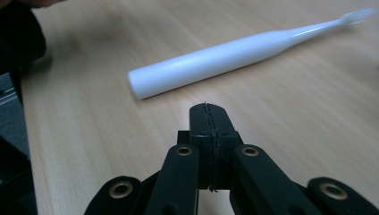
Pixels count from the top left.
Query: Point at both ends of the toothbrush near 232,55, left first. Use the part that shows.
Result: 131,86 and 375,11
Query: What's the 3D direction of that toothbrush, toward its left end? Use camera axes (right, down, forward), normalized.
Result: x=-0.94, y=0.31, z=-0.11
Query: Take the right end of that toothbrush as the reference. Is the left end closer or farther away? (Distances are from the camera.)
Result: closer
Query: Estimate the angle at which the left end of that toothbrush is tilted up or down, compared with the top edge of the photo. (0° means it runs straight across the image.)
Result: 17 deg down
